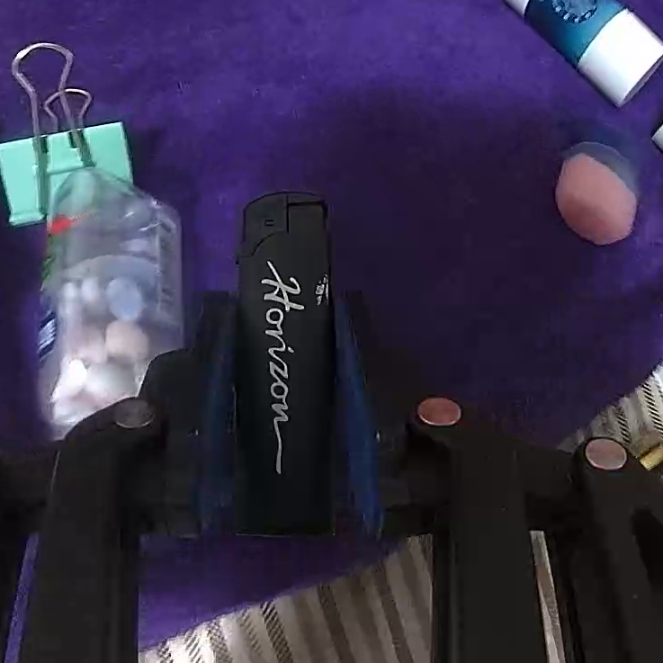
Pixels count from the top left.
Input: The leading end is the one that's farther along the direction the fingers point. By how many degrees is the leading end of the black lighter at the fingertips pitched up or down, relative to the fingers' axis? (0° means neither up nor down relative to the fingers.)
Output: Up by 46°.
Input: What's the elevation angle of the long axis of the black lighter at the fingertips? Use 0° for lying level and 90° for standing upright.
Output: 2°.
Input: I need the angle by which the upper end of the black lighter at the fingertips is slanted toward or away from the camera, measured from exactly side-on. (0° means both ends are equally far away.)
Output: Away from the camera by 9°.
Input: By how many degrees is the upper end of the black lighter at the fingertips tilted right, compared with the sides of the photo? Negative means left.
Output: 0
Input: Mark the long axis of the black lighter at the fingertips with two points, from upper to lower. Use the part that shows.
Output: column 283, row 193 and column 285, row 534
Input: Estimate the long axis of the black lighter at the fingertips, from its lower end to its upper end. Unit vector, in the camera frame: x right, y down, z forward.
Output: x=-0.04, y=-0.98, z=0.21
